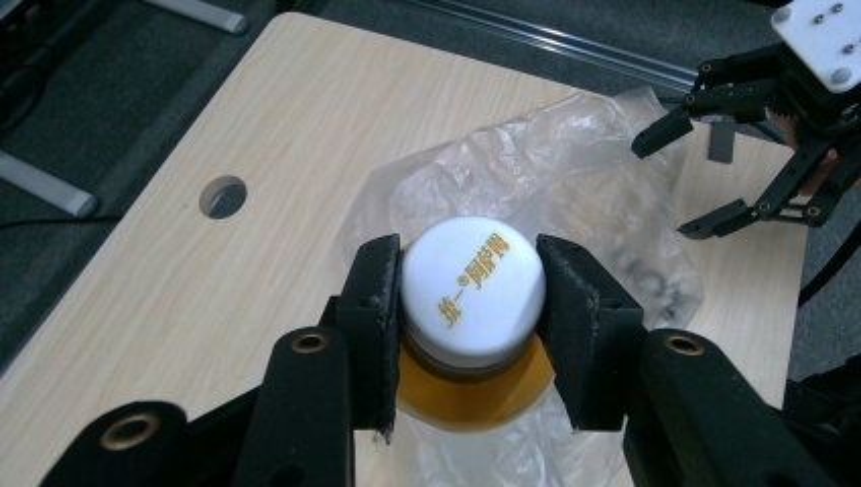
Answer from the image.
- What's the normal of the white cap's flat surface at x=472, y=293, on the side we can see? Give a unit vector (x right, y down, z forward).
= x=0.01, y=-0.34, z=-0.94
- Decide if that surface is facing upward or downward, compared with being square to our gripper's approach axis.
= Up
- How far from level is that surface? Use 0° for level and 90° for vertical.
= 6 deg
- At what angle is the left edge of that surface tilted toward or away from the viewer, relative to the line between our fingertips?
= 1 deg toward
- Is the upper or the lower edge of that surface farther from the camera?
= Upper
